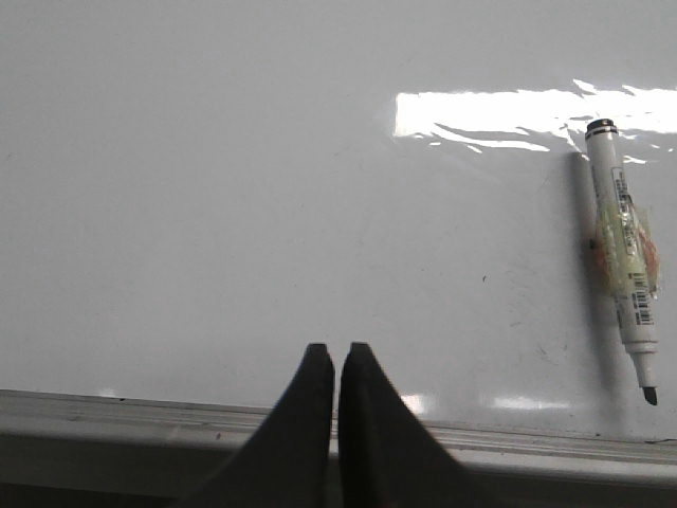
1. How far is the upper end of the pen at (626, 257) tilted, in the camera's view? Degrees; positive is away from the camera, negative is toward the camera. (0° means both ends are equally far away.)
13
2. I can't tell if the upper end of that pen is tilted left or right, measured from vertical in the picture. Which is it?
Left.
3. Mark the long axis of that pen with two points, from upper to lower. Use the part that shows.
(601, 119) and (652, 404)
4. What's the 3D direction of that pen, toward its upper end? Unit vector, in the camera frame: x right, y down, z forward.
(-0.01, -0.97, 0.26)
